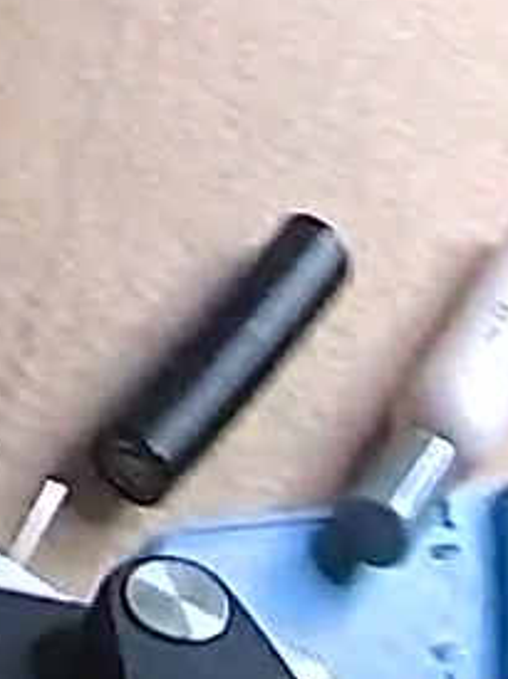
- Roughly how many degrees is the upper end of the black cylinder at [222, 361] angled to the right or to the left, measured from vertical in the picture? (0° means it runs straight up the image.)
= Right by 39 deg.
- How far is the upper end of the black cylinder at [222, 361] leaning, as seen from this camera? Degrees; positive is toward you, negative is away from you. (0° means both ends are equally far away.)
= -31
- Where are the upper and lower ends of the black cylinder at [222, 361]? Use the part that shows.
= [327, 226] and [110, 490]
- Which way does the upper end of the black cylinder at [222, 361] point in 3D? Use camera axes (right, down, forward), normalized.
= (0.55, -0.64, 0.54)
